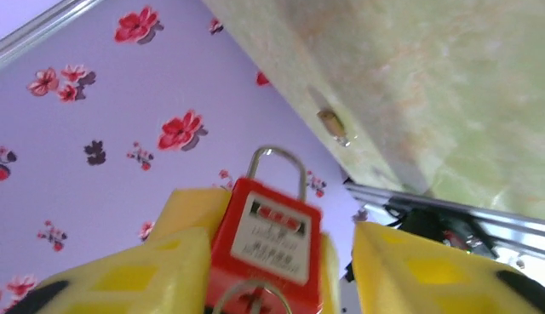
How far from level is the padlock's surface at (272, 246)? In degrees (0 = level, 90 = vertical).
46°
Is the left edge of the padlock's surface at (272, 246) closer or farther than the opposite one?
Closer
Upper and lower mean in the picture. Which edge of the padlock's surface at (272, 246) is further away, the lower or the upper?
The upper edge
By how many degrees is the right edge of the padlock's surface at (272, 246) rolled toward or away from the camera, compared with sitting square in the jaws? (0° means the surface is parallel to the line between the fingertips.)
25° away from the camera
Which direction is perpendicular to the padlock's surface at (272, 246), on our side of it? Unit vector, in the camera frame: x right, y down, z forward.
x=0.39, y=-0.71, z=-0.58
